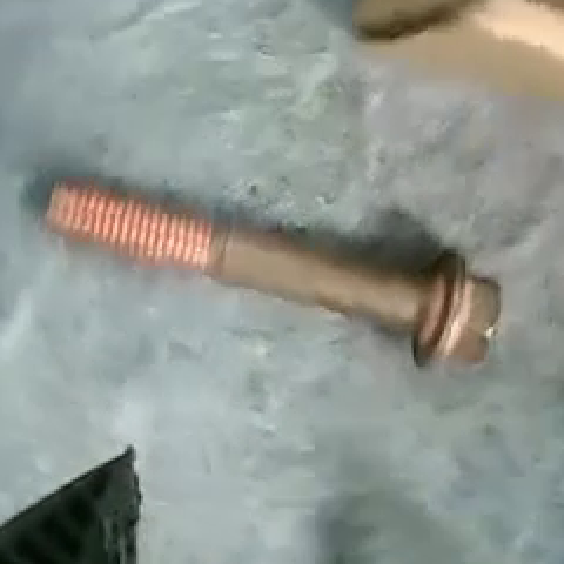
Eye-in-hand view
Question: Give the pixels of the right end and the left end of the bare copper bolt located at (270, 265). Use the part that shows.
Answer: (496, 327) and (49, 205)

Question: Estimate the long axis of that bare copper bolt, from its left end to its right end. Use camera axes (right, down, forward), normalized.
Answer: x=0.95, y=0.26, z=0.16

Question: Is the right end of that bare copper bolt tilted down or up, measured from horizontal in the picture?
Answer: down

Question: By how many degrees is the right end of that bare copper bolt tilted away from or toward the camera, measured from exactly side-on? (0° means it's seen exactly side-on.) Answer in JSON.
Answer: {"direction": "away", "degrees": 9}

